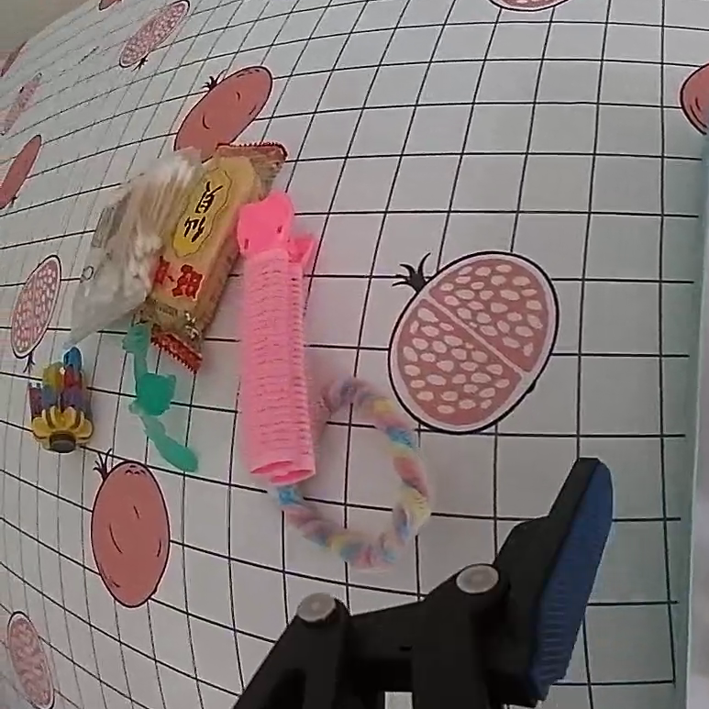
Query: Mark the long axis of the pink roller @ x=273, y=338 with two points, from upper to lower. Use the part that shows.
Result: x=278, y=192 and x=286, y=484
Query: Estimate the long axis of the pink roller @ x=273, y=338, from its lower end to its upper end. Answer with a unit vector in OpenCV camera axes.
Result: x=-0.11, y=-0.87, z=0.48
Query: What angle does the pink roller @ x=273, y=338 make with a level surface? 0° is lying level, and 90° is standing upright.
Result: 7°
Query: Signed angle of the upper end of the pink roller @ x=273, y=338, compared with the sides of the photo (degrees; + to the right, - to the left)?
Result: -2
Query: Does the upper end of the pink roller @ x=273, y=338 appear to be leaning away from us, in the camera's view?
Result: yep
